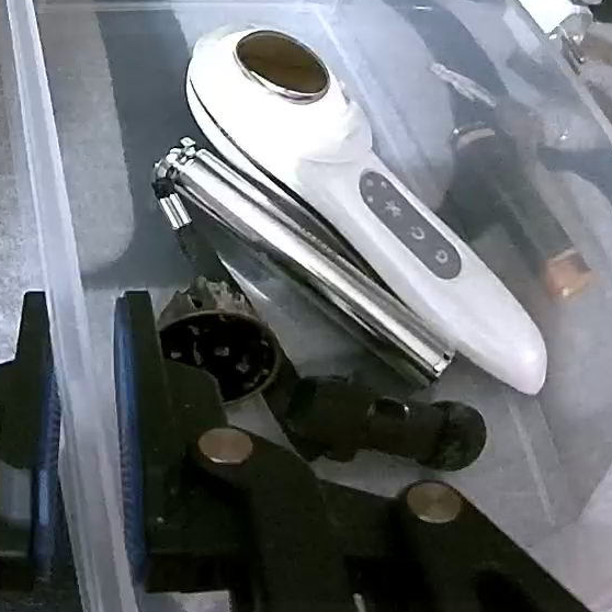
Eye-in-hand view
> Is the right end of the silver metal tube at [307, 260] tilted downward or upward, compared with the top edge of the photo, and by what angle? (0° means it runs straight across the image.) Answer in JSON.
{"direction": "down", "degrees": 38}
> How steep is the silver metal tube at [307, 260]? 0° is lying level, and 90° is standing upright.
2 deg.
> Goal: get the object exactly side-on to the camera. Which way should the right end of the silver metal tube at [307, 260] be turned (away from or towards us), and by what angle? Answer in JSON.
{"turn": "none", "degrees": 0}
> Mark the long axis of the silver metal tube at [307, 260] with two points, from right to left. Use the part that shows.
[445, 368] and [166, 152]
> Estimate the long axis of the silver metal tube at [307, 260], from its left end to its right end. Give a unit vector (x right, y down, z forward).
(0.79, 0.62, 0.04)
